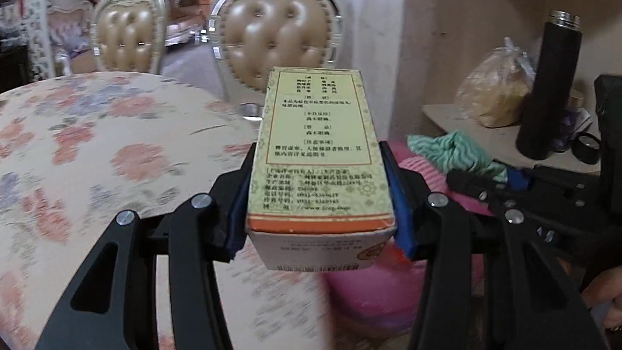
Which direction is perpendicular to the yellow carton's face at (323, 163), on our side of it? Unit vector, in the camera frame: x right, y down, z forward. [0.04, -0.59, -0.81]
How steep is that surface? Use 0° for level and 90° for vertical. 14°.
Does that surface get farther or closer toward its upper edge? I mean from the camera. Farther.
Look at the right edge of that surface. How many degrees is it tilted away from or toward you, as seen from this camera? 5° away from me.
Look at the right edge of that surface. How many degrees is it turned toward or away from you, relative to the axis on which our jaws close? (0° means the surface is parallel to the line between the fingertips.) 3° away from me.
